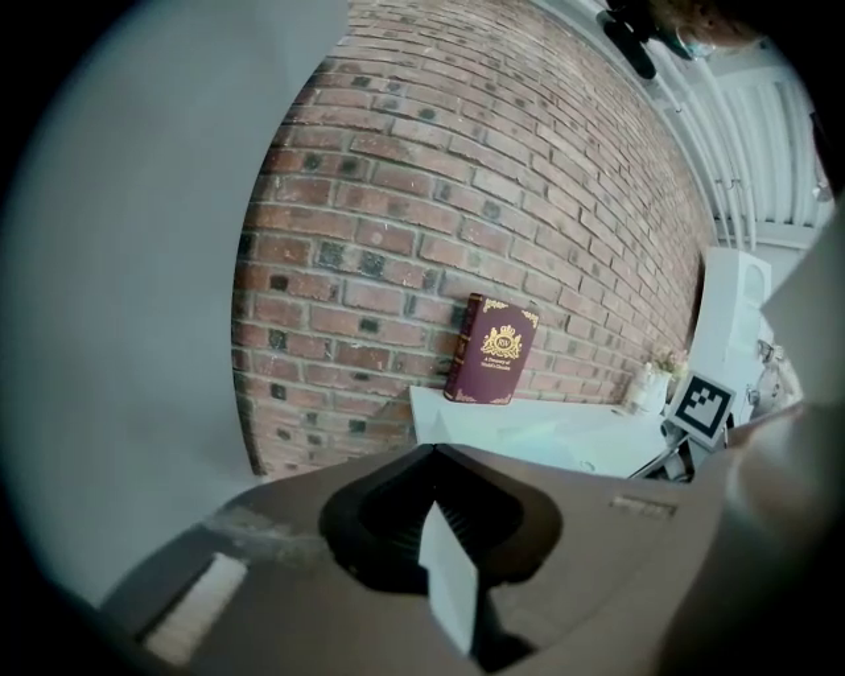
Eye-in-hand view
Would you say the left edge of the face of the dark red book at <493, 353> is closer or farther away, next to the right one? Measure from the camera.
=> Closer.
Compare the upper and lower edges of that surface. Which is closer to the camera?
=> The upper edge.
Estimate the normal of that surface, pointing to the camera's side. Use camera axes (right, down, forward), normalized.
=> x=0.21, y=0.24, z=-0.95
